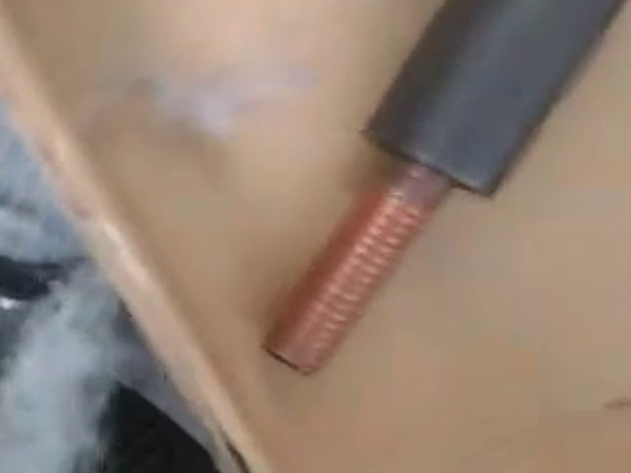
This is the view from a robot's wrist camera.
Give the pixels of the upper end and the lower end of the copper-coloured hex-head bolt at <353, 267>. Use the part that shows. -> <428, 167> and <283, 362>
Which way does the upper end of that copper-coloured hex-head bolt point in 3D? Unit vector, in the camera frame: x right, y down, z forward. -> (0.55, -0.82, -0.16)
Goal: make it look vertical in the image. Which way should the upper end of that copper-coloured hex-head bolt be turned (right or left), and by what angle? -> Turn it 37 deg left
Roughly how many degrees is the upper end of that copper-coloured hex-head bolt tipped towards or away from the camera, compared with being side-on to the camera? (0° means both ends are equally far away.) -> 10 deg towards the camera
